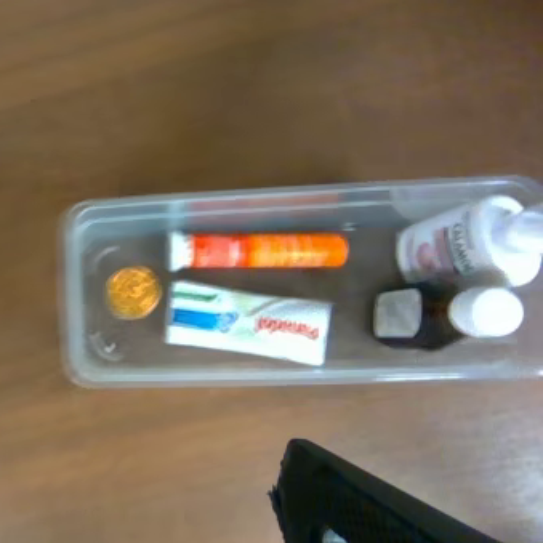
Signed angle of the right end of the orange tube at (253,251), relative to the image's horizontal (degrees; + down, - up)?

0

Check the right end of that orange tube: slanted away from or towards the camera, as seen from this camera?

away

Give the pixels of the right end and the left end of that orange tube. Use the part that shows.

(348,251) and (168,251)

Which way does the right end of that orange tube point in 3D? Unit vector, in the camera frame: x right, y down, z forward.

x=0.96, y=0.01, z=0.28

